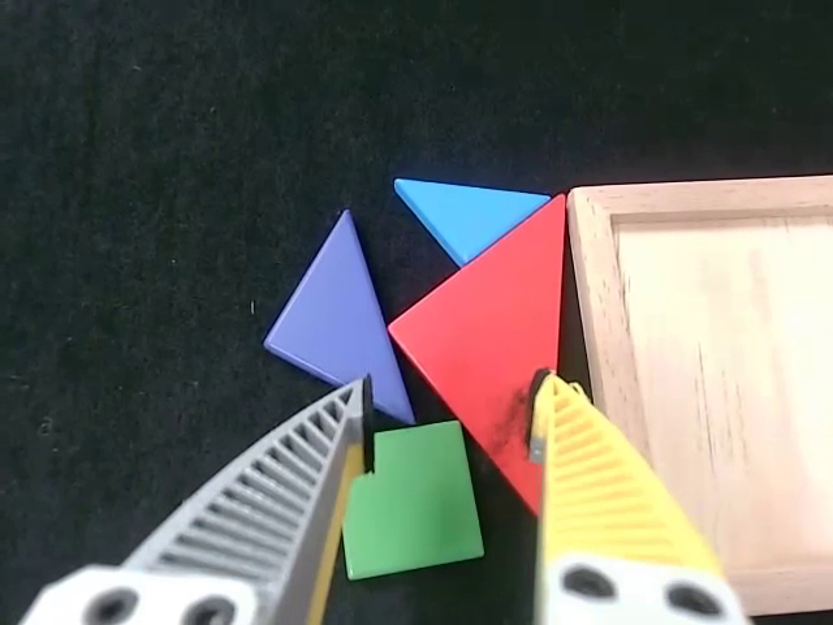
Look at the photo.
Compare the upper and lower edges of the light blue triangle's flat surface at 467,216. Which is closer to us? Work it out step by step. Normal (right, down, forward): x=0.05, y=-0.22, z=-0.98
Result: Lower
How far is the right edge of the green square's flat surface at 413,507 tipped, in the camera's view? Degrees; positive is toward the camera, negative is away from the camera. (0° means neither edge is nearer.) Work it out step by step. Normal (right, down, forward): x=0.04, y=-0.25, z=-0.97
Result: -2
